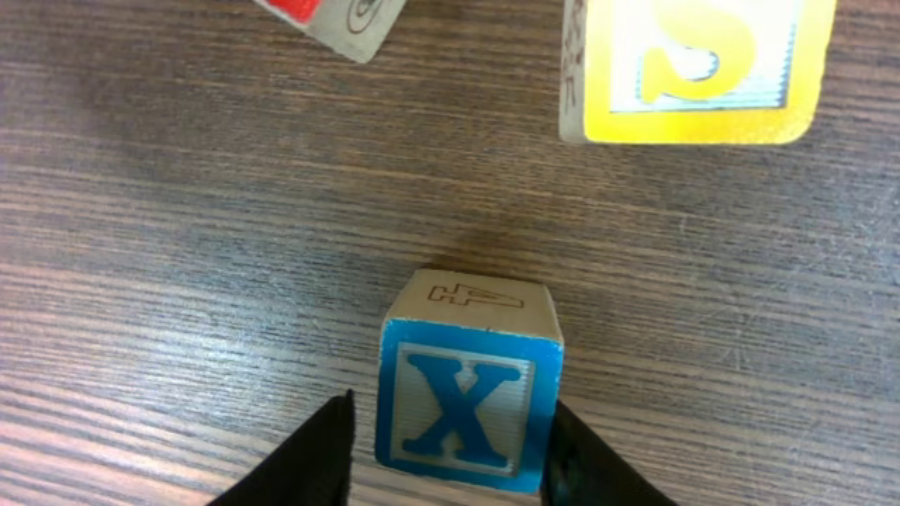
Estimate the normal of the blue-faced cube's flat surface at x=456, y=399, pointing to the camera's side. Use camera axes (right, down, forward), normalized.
x=-0.12, y=0.18, z=-0.98
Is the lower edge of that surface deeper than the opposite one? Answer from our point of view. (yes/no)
yes
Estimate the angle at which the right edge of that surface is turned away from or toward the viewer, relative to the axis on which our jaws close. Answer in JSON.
{"direction": "toward", "degrees": 7}
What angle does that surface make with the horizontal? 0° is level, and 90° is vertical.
3°
